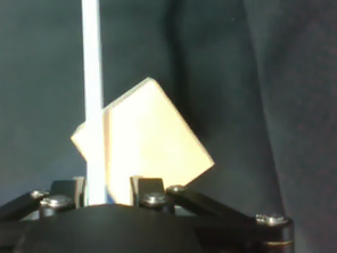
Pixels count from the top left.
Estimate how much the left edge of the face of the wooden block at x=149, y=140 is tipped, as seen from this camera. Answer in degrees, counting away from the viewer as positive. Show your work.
Normal (right, down, forward): (0.10, 0.09, -0.99)
Result: -4
